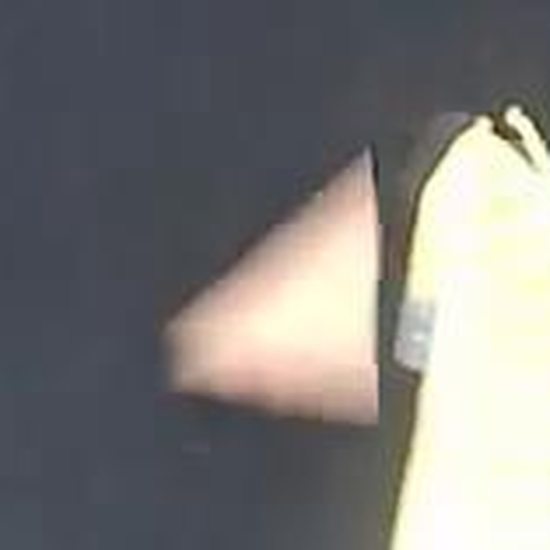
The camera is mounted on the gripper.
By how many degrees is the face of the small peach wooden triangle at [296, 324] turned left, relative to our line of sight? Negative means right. -16
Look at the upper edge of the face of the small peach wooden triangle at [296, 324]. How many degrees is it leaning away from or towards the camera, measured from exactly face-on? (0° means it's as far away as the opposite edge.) 11° away from the camera
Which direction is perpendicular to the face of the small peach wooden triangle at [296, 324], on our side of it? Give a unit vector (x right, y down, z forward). [0.25, -0.21, -0.94]
